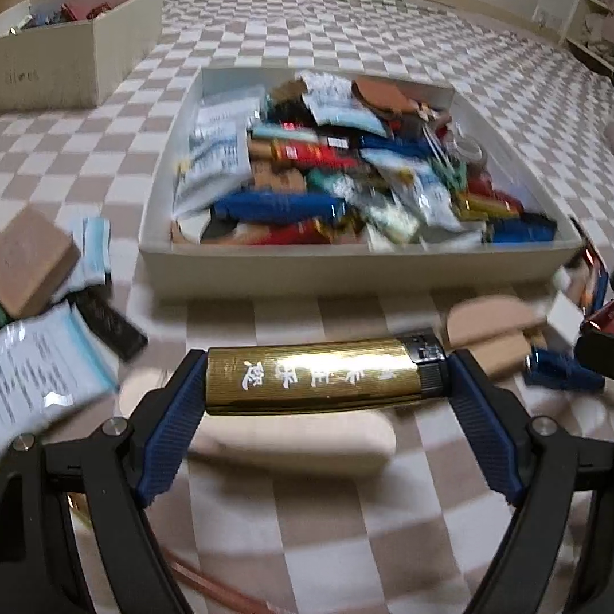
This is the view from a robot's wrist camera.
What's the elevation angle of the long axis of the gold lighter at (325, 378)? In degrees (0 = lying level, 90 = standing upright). 7 degrees.
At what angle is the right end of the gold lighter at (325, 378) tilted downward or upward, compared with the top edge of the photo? 3 degrees upward.
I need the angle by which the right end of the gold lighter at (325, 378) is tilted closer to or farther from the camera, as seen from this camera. 4 degrees farther from the camera.
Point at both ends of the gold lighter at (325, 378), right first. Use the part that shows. (447, 366) and (203, 381)
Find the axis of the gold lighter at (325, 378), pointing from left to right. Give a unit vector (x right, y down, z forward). [1.00, -0.04, 0.02]
